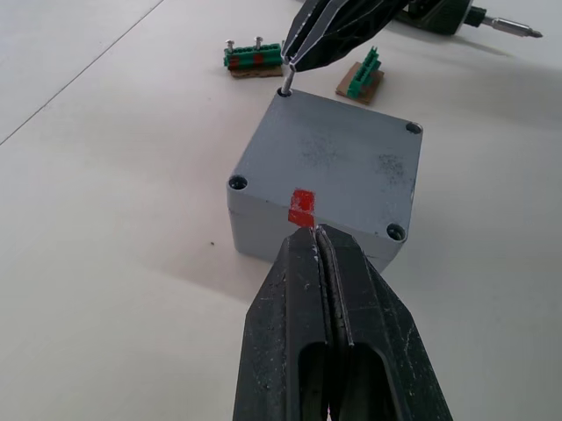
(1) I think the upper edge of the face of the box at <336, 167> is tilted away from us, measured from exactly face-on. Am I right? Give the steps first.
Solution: Normal (right, down, forward): x=0.07, y=-0.54, z=-0.84
Result: yes
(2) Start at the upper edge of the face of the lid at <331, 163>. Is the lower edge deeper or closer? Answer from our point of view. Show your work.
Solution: Normal (right, down, forward): x=0.07, y=-0.54, z=-0.84
Result: closer
